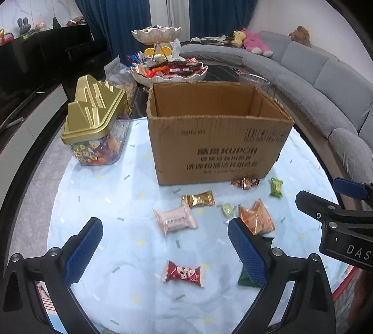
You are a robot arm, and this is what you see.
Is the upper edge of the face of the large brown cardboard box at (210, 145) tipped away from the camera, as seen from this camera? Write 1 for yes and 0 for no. 0
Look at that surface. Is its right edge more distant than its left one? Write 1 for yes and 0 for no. 1
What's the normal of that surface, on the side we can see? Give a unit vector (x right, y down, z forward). (0.10, 0.77, -0.63)
